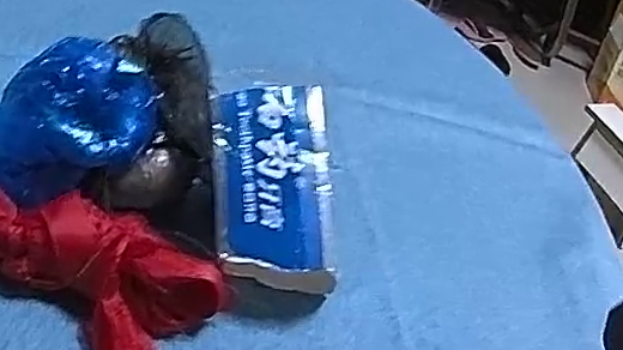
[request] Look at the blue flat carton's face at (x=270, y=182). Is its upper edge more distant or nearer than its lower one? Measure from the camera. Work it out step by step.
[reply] Normal (right, down, forward): [0.25, -0.32, -0.91]
Result: more distant
